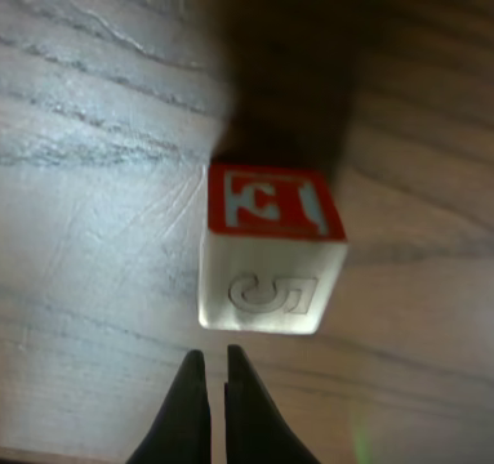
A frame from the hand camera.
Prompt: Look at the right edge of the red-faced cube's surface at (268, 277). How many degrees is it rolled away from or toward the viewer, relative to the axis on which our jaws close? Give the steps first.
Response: Normal (right, down, forward): x=0.08, y=0.54, z=-0.84
Line between the fingertips: x=1.00, y=0.01, z=0.10
Result: 0 degrees

